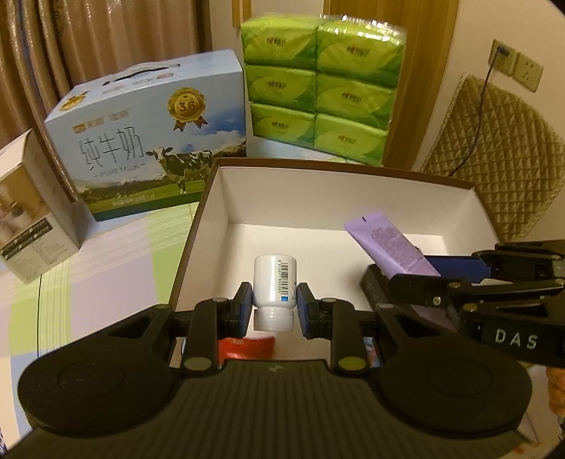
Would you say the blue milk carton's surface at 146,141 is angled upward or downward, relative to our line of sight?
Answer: Down.
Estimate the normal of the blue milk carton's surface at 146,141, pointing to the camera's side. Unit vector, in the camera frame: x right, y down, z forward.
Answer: (0.26, 0.75, -0.61)
